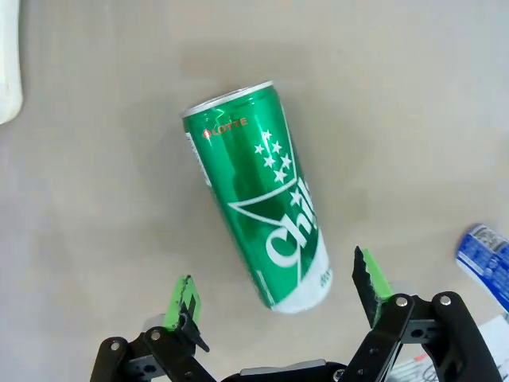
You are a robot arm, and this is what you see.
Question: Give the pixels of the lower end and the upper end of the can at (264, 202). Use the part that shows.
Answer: (307, 309) and (221, 95)

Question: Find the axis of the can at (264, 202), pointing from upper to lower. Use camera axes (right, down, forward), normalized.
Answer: [0.36, 0.88, 0.31]

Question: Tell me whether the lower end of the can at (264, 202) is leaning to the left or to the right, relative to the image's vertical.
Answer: to the right

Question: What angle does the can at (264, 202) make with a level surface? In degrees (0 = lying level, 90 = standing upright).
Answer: 3°

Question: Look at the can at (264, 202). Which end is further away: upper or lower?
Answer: the lower end

